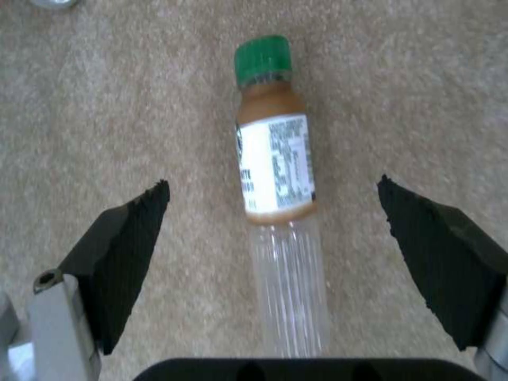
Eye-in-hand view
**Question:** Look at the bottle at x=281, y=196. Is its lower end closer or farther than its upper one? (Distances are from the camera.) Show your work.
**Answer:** Ends: lower x=304, y=358; upper x=258, y=38
Axis, upper to lower (right, down, forward): [0.20, 0.97, 0.12]
Result: Farther.

